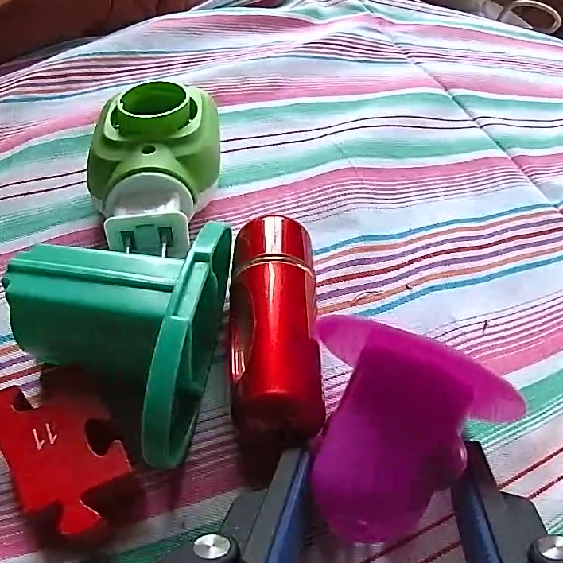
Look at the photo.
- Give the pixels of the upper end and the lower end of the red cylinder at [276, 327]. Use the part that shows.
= [275, 215] and [281, 439]
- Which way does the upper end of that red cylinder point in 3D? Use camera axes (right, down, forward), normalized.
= [-0.02, -0.77, 0.64]
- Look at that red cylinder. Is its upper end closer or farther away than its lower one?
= farther away
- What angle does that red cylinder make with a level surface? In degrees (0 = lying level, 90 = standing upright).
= 0°
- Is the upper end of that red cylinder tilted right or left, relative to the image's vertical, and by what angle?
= left by 2°
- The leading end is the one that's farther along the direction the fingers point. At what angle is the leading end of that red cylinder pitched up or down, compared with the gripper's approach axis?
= up by 41°
